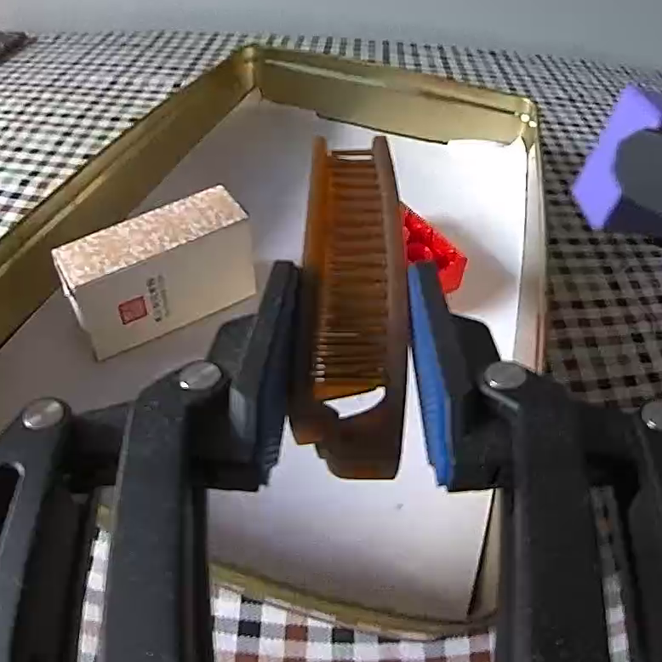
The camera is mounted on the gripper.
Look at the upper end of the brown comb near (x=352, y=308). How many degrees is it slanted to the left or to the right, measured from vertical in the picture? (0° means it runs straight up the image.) To the left by 1°
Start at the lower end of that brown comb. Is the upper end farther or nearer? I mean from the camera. Farther
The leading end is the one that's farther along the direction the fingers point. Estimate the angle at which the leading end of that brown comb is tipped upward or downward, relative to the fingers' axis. Upward by 25°
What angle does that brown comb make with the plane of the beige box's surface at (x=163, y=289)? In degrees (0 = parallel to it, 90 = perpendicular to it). 48°
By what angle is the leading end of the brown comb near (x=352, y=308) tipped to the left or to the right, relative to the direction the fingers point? To the left by 1°
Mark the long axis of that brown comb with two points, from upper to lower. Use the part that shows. (x=348, y=137) and (x=356, y=479)
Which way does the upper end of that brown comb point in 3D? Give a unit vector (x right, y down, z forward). x=0.01, y=-0.87, z=0.49
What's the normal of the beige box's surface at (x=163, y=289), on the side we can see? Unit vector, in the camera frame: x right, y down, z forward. x=0.65, y=0.58, z=-0.50
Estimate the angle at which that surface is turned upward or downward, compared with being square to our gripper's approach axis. Downward by 14°
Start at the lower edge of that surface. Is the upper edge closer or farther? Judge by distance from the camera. Closer
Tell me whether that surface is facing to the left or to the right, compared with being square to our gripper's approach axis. To the right
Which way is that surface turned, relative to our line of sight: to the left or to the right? To the right
